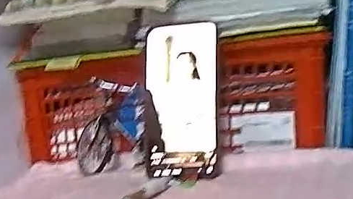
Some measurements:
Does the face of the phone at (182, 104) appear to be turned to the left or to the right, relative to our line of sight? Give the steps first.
Normal (right, down, forward): (-0.28, -0.11, -0.95)
Result: left
